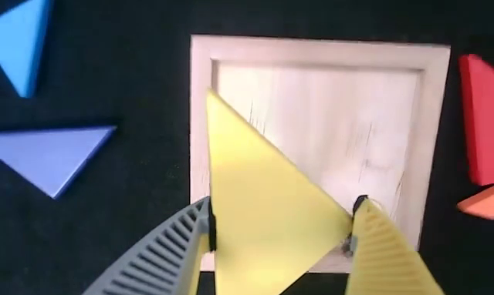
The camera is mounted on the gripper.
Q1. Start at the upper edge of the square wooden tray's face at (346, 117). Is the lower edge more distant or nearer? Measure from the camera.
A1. More distant.

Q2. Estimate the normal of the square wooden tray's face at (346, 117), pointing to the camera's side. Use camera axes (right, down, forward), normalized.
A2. [0.03, 0.24, -0.97]

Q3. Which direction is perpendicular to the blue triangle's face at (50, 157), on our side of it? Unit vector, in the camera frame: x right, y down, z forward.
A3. [0.06, 0.23, -0.97]

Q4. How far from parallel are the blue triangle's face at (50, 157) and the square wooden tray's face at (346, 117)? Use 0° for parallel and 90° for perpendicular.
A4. 2 deg.

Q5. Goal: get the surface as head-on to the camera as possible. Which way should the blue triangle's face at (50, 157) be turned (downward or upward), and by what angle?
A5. Turn it 17 deg upward.

